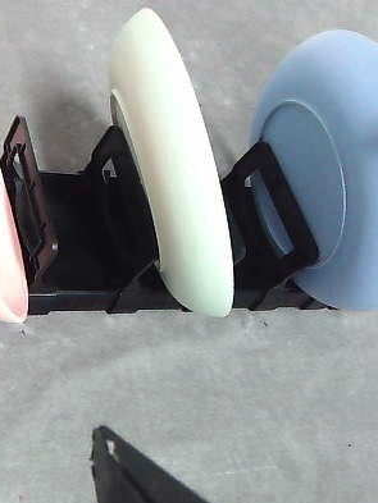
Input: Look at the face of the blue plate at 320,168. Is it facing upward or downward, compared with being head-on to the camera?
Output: Down.
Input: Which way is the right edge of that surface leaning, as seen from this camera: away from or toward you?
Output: Toward.
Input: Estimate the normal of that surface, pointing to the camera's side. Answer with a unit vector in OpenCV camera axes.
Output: x=-0.89, y=0.21, z=-0.41
